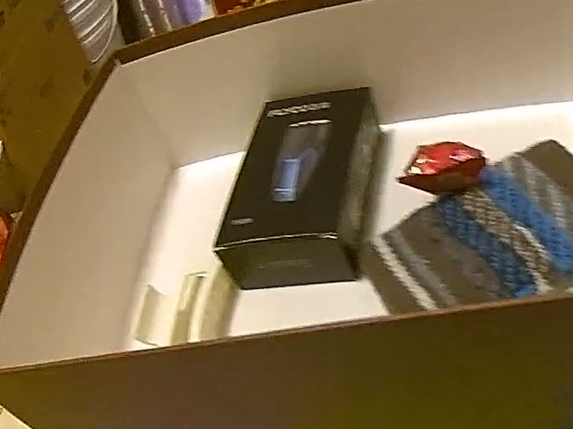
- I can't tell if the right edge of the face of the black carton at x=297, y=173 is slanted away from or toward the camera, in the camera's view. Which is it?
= Toward the camera.
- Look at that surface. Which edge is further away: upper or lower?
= The upper edge.
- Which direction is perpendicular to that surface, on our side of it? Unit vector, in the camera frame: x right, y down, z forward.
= x=-0.34, y=-0.65, z=-0.68
